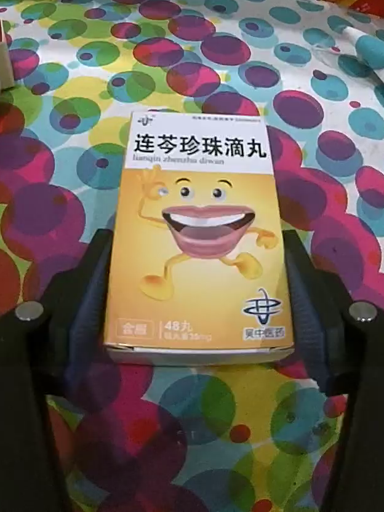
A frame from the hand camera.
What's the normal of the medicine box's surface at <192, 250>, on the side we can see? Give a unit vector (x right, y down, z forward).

x=0.05, y=-0.36, z=-0.93

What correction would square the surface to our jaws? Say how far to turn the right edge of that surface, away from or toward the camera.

turn it 3° toward the camera

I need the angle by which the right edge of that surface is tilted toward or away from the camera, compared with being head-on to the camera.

3° away from the camera

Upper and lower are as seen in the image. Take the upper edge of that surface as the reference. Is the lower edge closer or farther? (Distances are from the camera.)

closer

